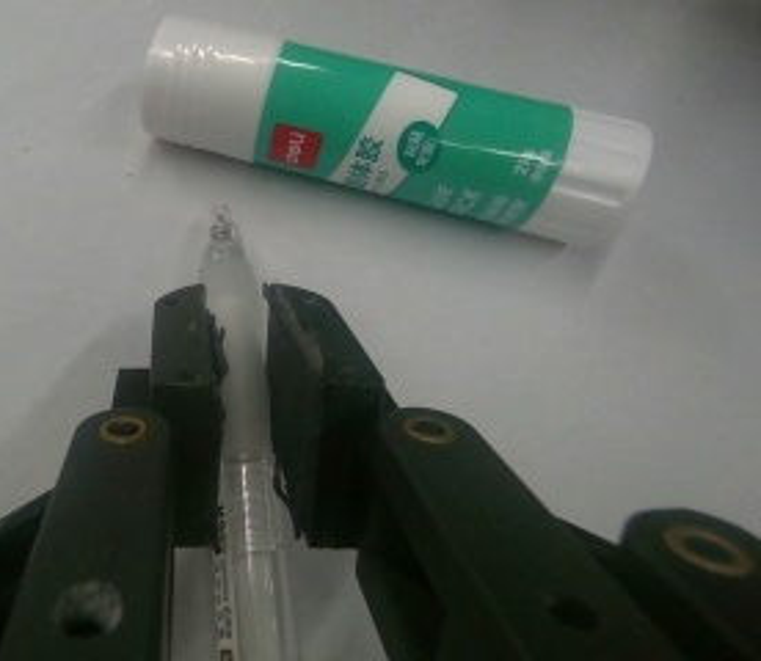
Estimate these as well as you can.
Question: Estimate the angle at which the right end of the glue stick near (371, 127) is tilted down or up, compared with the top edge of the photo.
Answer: 16° down

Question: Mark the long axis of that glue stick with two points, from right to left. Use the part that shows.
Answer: (631, 201) and (146, 65)

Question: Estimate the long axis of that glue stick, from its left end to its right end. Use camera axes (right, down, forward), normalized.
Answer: (0.93, 0.31, 0.20)

